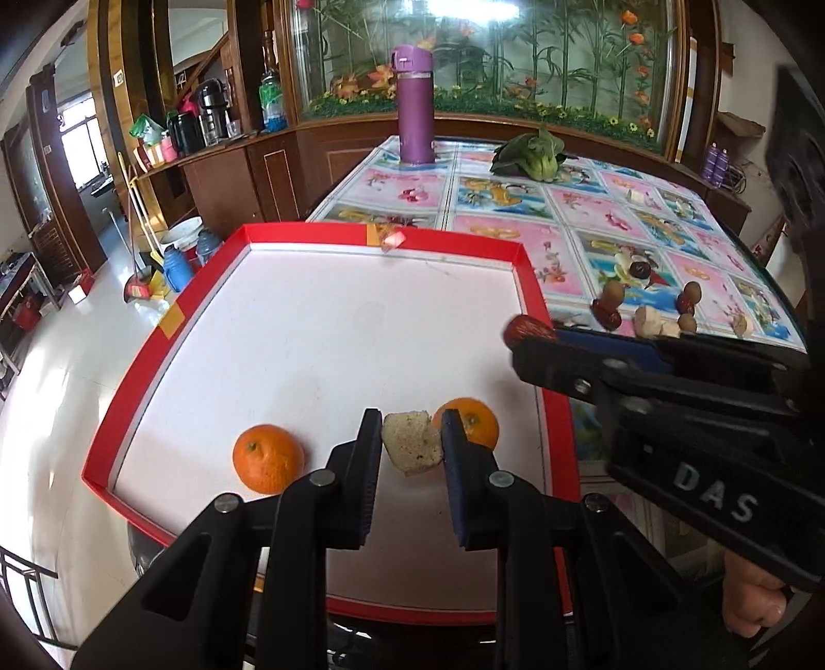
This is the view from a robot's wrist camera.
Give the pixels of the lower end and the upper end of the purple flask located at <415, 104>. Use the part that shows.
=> <416, 165> and <413, 44>
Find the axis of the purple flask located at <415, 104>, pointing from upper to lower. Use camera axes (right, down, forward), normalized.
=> [0.03, 0.67, 0.75]
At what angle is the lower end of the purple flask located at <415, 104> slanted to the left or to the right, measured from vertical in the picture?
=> To the right by 2°.
